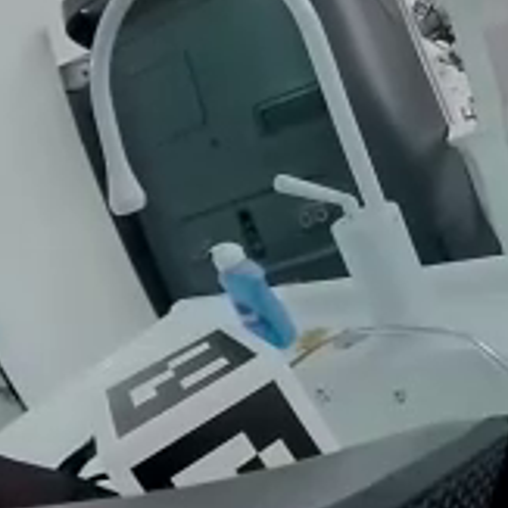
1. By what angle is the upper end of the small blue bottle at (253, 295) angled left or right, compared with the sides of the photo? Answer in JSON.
{"direction": "left", "degrees": 33}
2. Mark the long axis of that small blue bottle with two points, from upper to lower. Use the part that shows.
(219, 242) and (288, 347)
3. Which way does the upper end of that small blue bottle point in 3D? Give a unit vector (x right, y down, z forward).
[-0.52, -0.85, -0.06]
